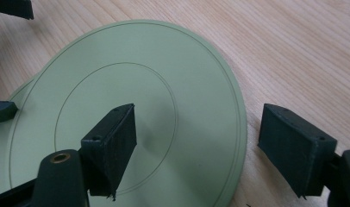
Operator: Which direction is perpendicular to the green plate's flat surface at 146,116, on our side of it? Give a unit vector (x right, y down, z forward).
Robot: x=-0.19, y=-0.28, z=-0.94
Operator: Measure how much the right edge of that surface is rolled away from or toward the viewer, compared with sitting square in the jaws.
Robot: toward by 9°
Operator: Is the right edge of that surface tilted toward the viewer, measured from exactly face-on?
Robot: yes
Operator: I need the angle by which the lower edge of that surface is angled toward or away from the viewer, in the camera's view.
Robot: toward by 13°
